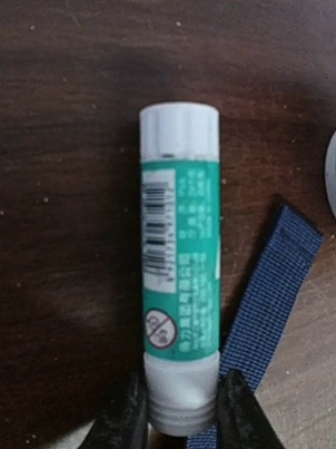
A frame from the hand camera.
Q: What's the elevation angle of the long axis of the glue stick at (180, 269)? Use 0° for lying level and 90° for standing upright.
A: 2 degrees
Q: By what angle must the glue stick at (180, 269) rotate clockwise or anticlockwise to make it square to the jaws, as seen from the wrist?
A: Turn it 2 degrees clockwise
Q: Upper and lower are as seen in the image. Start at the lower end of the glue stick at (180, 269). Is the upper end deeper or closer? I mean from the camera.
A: Closer
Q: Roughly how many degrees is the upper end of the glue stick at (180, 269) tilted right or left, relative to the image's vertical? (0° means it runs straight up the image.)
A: 1 degree left
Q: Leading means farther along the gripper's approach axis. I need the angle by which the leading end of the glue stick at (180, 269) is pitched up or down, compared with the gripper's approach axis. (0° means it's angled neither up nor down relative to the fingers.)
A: 67 degrees up
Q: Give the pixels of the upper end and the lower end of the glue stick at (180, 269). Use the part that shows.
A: (176, 102) and (184, 436)
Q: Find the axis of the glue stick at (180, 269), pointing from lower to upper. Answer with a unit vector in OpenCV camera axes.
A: (-0.02, -1.00, -0.10)
